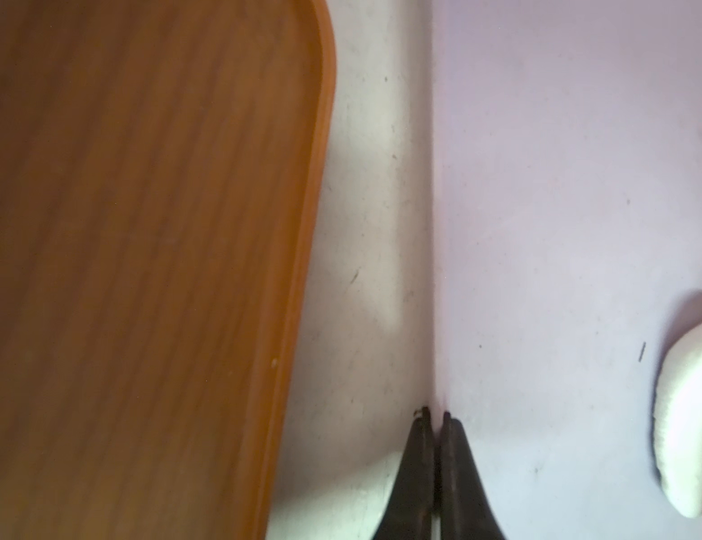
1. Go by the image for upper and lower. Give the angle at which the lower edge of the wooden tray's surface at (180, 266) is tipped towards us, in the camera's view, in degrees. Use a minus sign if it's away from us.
-7
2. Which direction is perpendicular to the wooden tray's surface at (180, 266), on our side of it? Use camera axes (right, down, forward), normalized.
[0.06, 0.13, -0.99]
